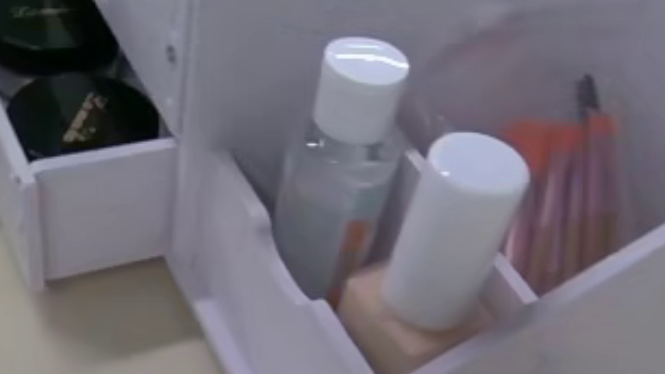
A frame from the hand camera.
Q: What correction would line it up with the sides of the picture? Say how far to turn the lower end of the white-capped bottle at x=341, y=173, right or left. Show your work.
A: Ends: lower x=305, y=295; upper x=380, y=41
Result: Turn it 16 degrees right
